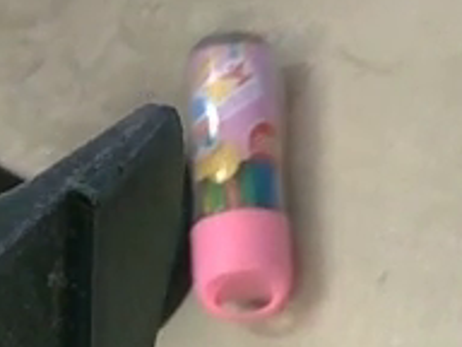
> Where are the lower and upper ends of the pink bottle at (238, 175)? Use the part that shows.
(244, 320) and (232, 34)
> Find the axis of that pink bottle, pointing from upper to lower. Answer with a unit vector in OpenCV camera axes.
[0.04, 0.91, -0.42]
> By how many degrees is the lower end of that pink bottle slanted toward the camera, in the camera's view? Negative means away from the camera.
25
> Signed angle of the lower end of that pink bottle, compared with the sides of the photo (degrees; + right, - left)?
2
